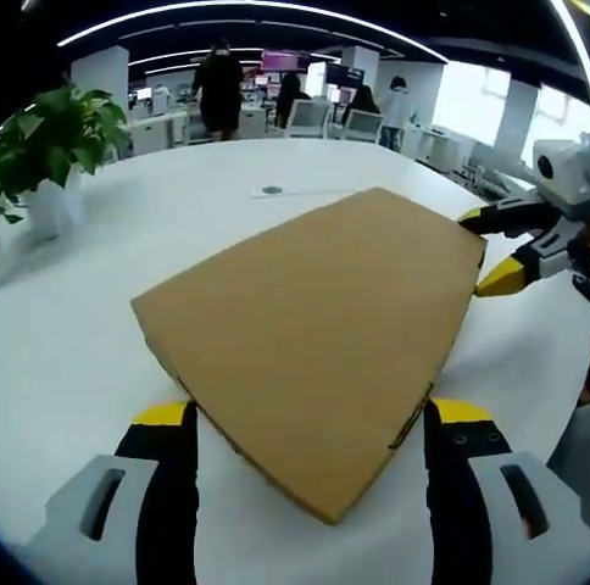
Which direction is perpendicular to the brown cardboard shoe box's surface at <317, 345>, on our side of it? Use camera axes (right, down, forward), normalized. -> (0.05, -0.71, -0.70)
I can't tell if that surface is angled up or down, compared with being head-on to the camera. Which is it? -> Up.
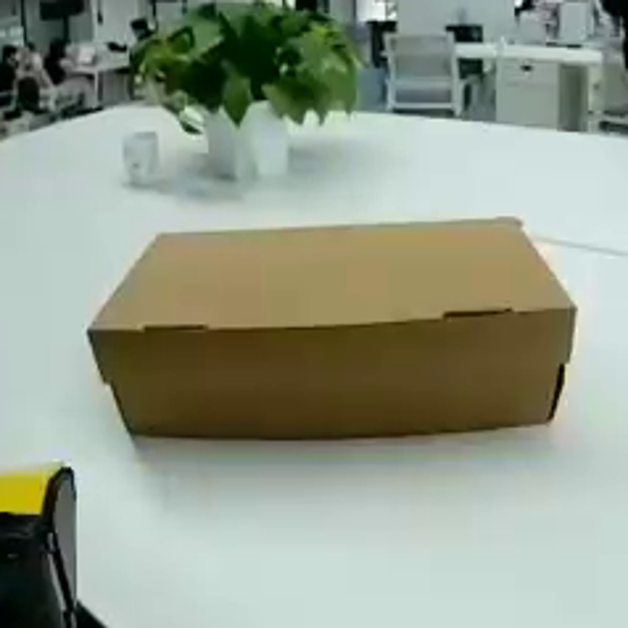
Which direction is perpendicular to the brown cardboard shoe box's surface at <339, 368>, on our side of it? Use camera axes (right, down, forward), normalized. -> (-0.06, 0.54, -0.84)
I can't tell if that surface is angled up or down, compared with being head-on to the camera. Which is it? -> Down.
